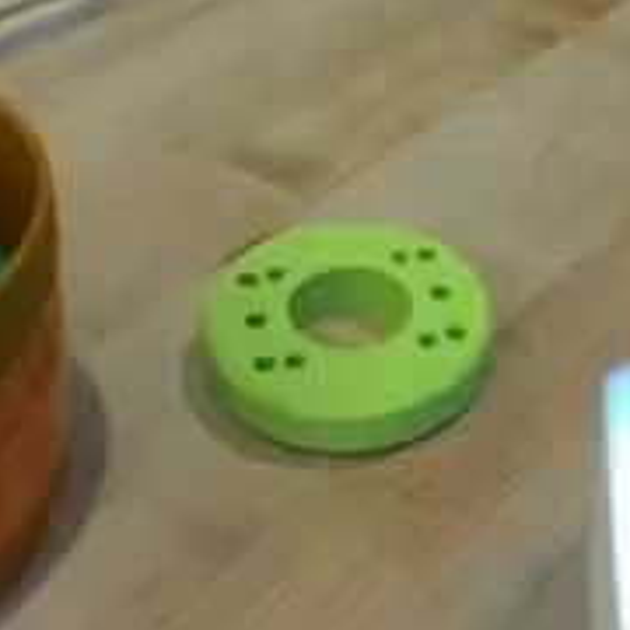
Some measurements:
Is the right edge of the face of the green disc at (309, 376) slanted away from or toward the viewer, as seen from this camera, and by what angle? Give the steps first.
Normal (right, down, forward): x=-0.04, y=-0.72, z=-0.69
Result: Toward by 3 degrees.
